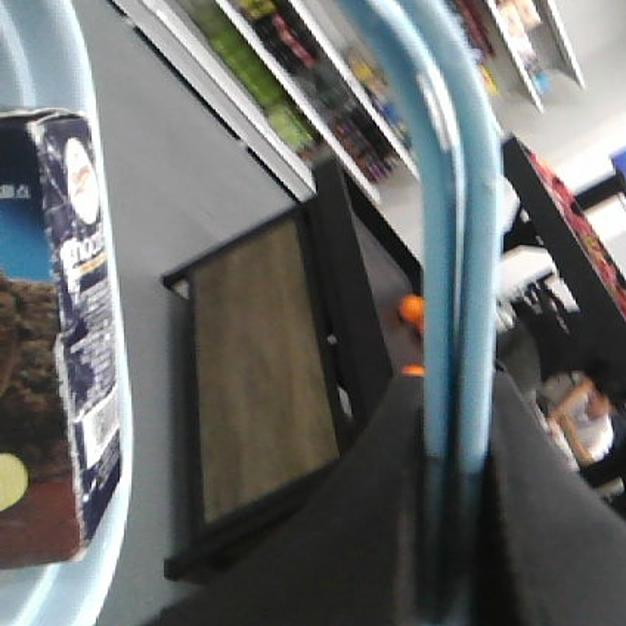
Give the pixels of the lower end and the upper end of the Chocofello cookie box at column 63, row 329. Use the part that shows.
column 68, row 559 and column 59, row 110
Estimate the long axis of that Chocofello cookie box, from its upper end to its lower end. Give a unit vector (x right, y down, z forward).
x=-0.02, y=0.97, z=0.24
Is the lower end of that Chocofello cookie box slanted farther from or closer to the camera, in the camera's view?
farther
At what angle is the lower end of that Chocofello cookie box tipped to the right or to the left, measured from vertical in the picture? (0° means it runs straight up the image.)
1° right
